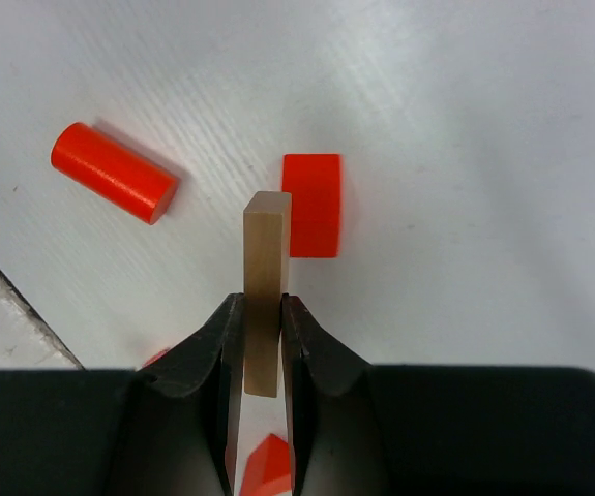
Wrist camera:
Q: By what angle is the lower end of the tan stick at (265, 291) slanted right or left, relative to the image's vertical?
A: Left by 3 degrees
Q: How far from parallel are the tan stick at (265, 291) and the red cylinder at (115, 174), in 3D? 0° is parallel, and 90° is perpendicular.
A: 63 degrees
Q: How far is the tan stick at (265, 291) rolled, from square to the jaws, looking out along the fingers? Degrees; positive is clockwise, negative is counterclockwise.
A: 4
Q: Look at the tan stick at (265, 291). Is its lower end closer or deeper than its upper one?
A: Deeper
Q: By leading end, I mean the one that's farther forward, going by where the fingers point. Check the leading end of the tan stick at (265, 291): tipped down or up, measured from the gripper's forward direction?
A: Up
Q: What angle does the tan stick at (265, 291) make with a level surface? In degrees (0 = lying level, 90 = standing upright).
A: 1 degree
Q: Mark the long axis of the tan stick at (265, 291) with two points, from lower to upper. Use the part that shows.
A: (259, 396) and (271, 191)
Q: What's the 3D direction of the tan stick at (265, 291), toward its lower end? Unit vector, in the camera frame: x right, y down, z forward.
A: x=-0.08, y=0.95, z=0.31
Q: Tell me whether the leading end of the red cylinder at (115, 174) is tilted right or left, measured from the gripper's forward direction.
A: Left
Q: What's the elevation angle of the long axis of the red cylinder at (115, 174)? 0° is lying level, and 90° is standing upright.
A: 2 degrees
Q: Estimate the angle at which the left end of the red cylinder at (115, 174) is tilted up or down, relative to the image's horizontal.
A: Up by 30 degrees
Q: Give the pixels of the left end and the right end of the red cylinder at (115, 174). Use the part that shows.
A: (57, 140) and (168, 204)
